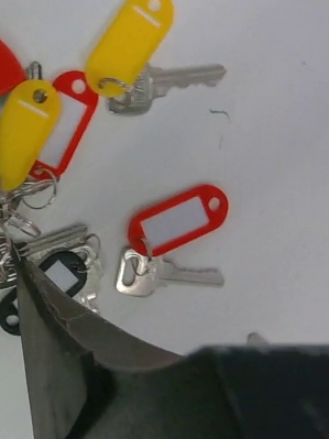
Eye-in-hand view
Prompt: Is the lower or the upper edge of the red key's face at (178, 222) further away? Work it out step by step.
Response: Normal (right, down, forward): [0.45, 0.12, -0.88]
Result: Lower

